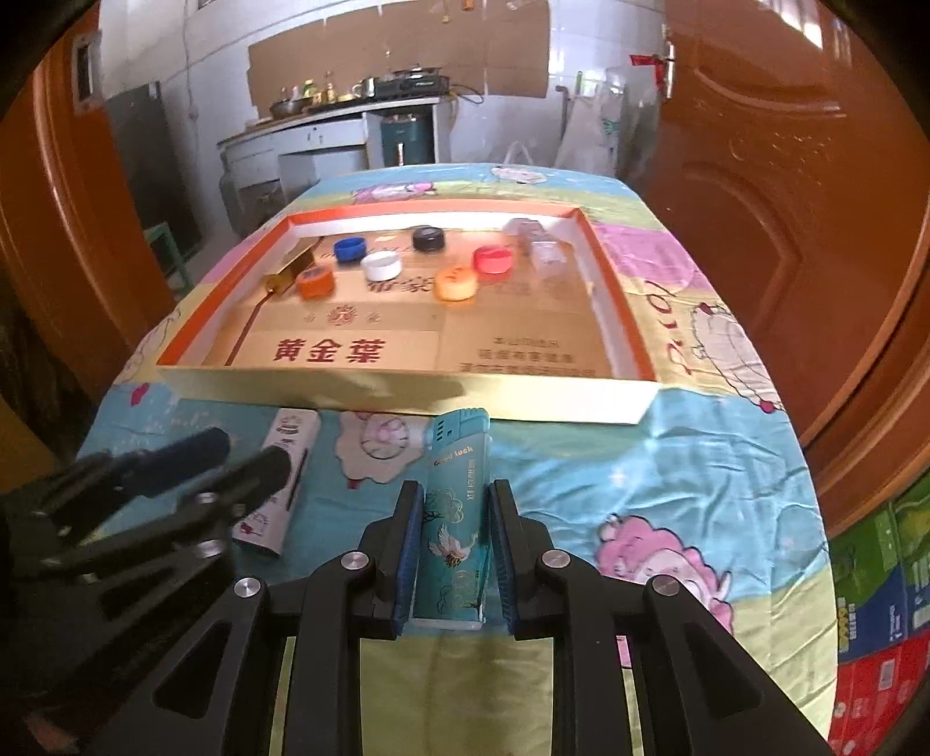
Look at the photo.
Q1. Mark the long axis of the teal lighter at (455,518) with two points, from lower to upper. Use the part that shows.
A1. (448,628) and (462,407)

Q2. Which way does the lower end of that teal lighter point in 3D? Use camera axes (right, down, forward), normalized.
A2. (-0.05, 0.78, -0.62)

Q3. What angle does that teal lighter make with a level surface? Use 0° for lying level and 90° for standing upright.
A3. 4°

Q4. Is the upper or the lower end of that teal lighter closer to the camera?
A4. the lower end

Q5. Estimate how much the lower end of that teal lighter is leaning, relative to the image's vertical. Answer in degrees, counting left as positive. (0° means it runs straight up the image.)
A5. 4

